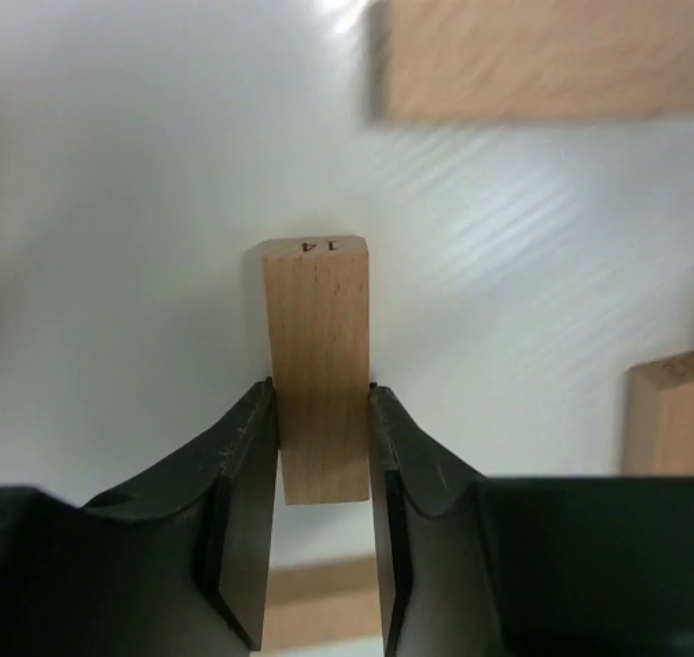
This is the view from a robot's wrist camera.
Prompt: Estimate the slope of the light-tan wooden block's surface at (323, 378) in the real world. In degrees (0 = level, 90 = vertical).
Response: 4 degrees

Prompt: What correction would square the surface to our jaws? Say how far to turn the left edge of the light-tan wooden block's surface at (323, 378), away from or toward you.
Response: turn it 4 degrees away from me

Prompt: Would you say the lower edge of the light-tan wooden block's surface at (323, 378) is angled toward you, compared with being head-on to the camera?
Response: no

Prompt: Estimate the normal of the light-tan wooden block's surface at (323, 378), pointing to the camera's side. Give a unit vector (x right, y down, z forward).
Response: x=0.08, y=0.45, z=-0.89

